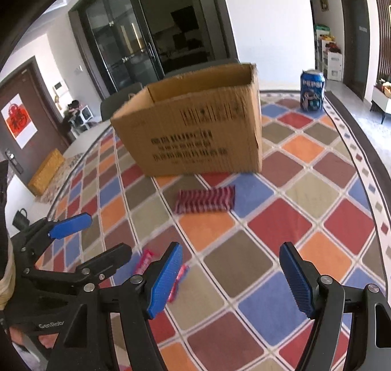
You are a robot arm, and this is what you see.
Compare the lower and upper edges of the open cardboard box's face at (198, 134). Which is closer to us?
Upper.

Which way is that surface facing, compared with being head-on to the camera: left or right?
Left.

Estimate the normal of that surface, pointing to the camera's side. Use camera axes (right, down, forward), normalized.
x=-0.25, y=0.80, z=-0.55

